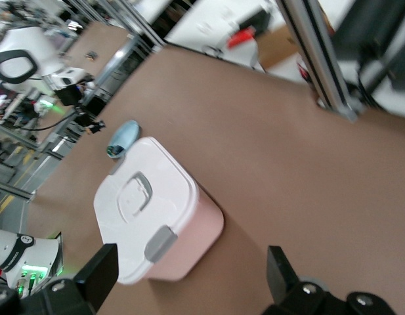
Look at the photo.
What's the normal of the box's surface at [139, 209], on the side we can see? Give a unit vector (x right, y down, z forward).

[-0.60, -0.48, -0.65]

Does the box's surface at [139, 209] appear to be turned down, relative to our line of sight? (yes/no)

No

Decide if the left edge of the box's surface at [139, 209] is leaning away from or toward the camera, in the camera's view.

Away

